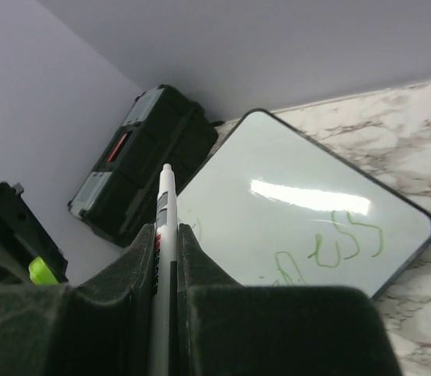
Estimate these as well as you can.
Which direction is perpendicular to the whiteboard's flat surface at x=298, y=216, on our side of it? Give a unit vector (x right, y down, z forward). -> x=-0.32, y=-0.27, z=-0.91
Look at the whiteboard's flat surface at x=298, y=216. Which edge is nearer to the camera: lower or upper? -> the lower edge
